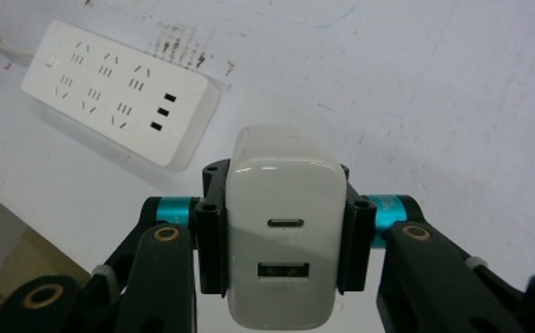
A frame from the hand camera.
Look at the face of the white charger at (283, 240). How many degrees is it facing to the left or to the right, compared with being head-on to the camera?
6 degrees to the right
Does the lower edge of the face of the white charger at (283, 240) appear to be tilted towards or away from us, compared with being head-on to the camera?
away from us
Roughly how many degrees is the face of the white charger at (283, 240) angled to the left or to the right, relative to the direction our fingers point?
2 degrees to the left
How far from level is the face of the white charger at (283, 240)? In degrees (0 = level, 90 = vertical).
28 degrees
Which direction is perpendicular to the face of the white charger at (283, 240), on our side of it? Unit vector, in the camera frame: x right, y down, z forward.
(0.05, 0.26, -0.96)
